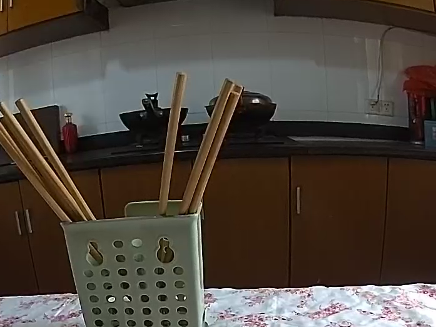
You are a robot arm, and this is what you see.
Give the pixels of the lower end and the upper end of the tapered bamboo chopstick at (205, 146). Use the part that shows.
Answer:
(181, 214) and (230, 79)
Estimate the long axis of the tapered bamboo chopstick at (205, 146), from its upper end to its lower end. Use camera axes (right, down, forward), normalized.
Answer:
[-0.32, 0.84, 0.44]
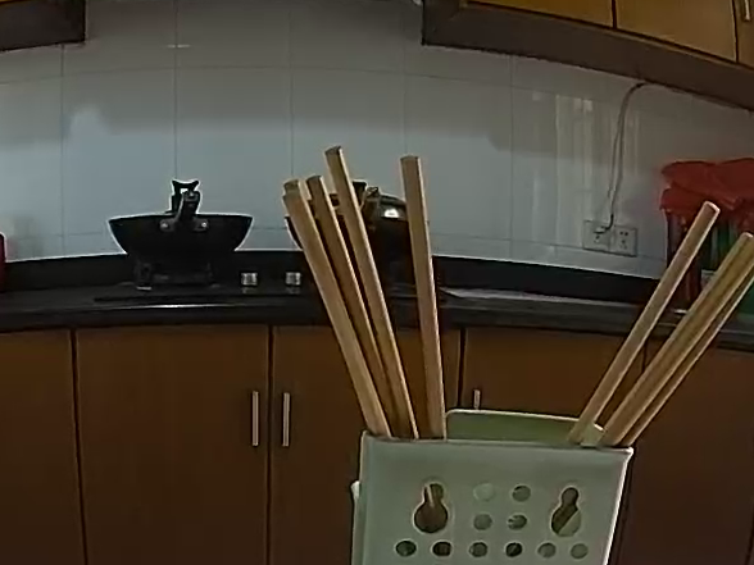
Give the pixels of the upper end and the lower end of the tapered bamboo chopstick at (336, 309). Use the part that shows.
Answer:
(287, 181) and (382, 439)
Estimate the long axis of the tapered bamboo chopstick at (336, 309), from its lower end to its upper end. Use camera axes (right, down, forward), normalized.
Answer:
[-0.28, -0.88, -0.37]
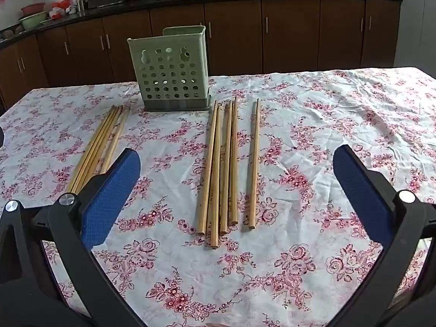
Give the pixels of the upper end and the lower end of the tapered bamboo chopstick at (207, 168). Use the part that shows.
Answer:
(216, 101) and (200, 235)
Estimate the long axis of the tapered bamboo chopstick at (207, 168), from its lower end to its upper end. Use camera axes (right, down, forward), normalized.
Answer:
[0.06, -0.72, 0.69]
